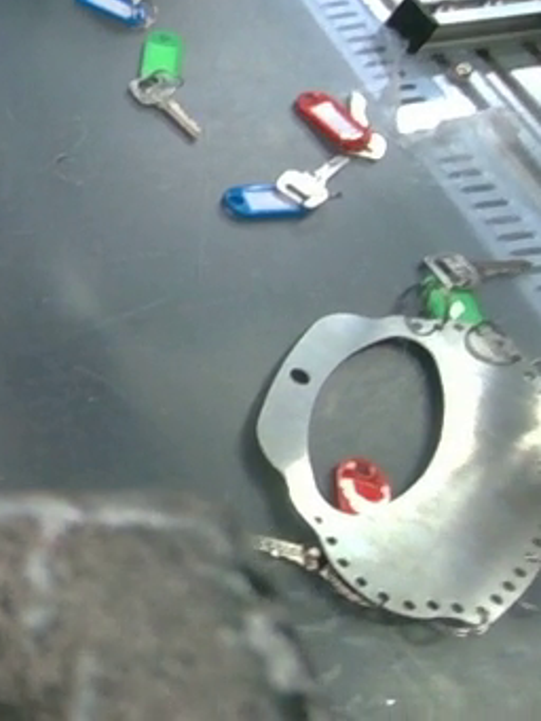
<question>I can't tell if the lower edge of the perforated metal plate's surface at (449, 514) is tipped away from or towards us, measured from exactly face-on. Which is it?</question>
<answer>Towards</answer>
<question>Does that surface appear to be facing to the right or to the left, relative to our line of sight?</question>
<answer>Right</answer>
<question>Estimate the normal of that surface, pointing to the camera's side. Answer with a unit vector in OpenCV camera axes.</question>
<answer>[0.42, -0.46, -0.78]</answer>
